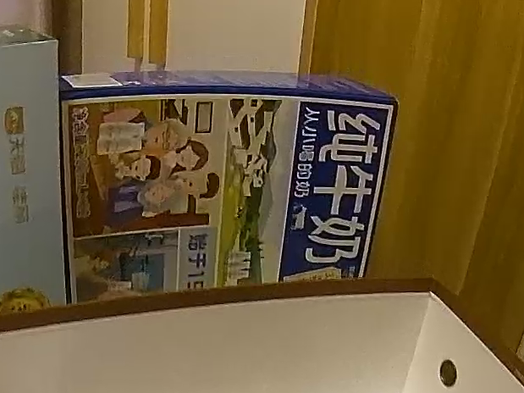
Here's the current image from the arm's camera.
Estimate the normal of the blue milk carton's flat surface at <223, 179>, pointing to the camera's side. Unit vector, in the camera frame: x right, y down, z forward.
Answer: [0.38, 0.33, -0.86]
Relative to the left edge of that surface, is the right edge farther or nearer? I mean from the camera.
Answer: farther
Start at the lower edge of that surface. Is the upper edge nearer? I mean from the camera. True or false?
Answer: true
